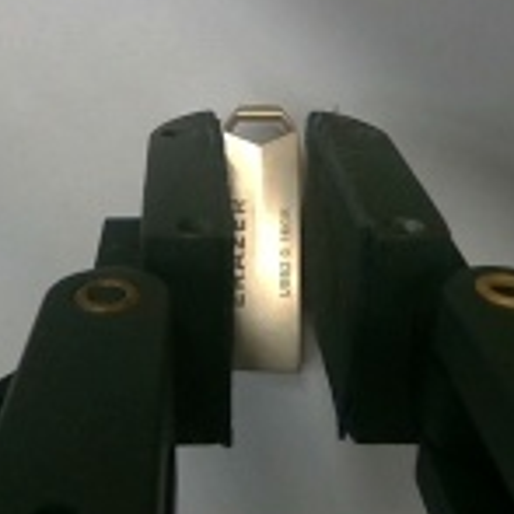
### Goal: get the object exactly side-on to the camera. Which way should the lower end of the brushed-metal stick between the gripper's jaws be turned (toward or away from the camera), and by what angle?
turn it 3° away from the camera

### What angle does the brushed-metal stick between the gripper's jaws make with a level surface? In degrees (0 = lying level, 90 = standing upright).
7°

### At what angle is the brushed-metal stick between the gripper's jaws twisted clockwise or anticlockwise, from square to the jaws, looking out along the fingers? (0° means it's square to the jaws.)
2° anticlockwise

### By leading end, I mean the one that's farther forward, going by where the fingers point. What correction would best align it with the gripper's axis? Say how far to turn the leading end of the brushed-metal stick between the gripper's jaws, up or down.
turn it 67° down

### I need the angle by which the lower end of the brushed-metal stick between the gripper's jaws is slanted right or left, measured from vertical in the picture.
2° right

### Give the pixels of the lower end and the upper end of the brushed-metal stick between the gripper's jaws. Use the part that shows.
(272, 373) and (262, 105)

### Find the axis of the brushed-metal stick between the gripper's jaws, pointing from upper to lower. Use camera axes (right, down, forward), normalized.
x=0.03, y=1.00, z=-0.02

